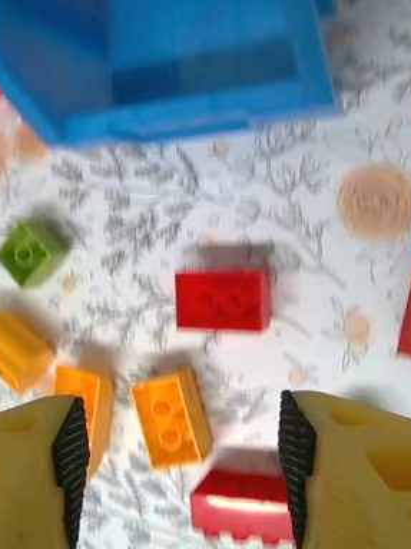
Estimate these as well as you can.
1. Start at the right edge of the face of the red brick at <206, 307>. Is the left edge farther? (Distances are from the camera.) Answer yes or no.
Yes
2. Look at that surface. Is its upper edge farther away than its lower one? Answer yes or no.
No
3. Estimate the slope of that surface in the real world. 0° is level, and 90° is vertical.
3 degrees
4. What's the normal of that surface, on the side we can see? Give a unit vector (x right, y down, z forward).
[-0.30, 0.12, -0.95]
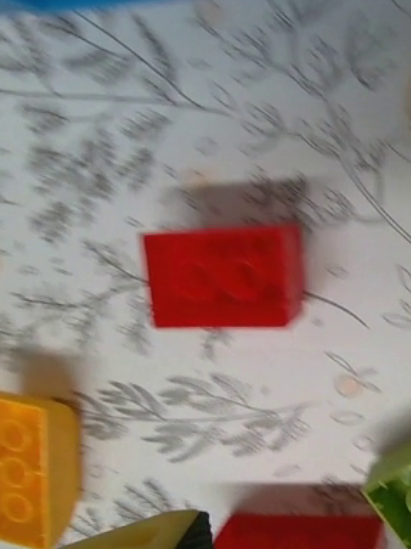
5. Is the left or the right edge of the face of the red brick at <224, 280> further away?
The left edge
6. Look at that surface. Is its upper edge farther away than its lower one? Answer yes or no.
No
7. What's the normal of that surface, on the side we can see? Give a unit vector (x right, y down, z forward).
[-0.45, 0.17, -0.88]
